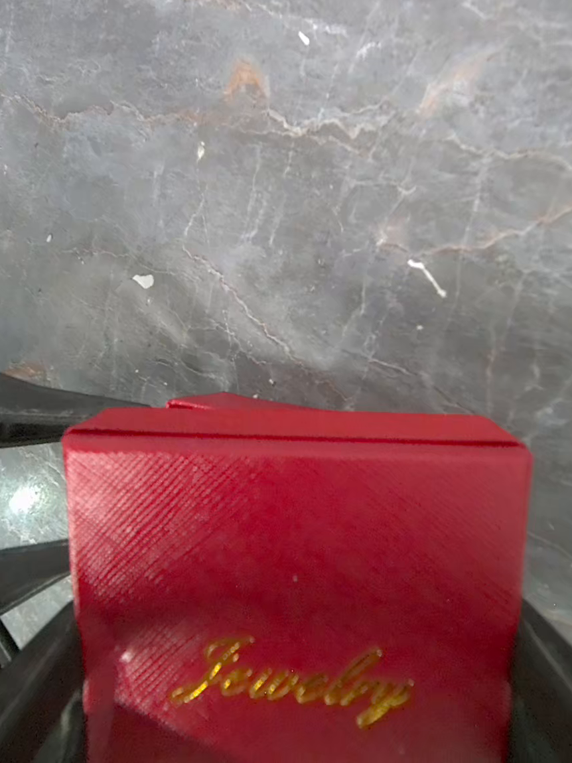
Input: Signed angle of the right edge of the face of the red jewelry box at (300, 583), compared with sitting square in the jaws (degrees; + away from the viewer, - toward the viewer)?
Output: -1
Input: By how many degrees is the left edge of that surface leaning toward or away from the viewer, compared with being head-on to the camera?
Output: 0°.
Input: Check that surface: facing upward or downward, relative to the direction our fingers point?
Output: Up.
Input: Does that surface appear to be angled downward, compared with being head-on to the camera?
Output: Yes.
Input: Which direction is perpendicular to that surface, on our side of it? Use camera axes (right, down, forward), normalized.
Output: (-0.03, 0.11, -0.99)
